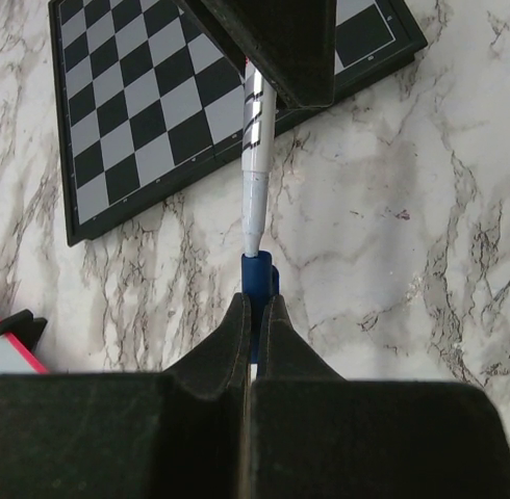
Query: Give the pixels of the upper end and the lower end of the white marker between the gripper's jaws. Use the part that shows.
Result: (262, 62) and (253, 257)
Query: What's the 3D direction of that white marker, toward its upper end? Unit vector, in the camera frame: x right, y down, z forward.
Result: [0.04, -0.91, -0.42]
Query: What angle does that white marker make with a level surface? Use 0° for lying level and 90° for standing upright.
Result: 33°
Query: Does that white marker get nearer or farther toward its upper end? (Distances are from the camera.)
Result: nearer
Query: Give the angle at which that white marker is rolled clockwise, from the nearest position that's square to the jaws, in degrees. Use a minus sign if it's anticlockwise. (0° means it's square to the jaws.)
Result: 5
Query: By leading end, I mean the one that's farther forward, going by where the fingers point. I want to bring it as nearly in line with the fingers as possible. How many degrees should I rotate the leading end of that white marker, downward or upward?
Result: turn it 65° down
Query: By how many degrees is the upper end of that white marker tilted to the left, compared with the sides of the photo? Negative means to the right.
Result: -3
